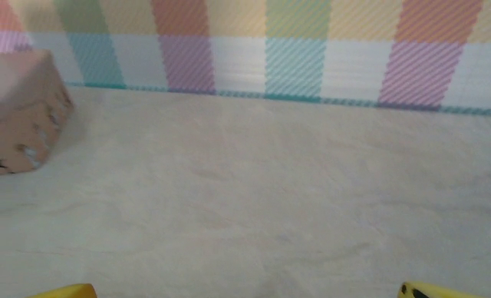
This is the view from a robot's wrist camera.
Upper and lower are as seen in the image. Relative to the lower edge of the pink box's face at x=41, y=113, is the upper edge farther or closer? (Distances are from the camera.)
farther
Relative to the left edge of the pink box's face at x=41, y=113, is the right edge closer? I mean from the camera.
no
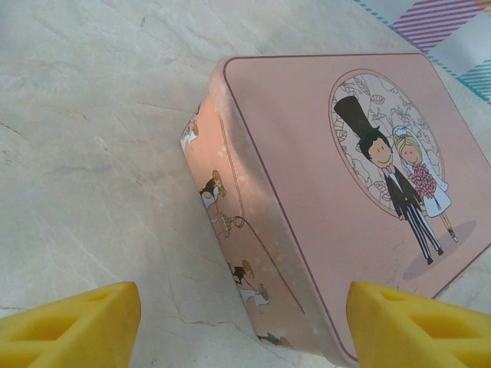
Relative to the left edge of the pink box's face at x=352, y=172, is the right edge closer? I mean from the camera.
no
